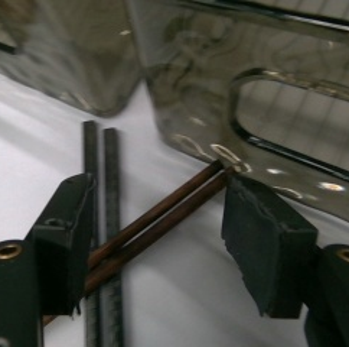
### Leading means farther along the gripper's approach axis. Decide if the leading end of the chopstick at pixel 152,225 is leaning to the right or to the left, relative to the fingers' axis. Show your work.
Ends: right 225,168; left 77,283
Axis, left to right (right, down, forward): (0.78, -0.60, 0.21)
Fingers: (-0.14, -0.31, 0.94)
Result: to the right

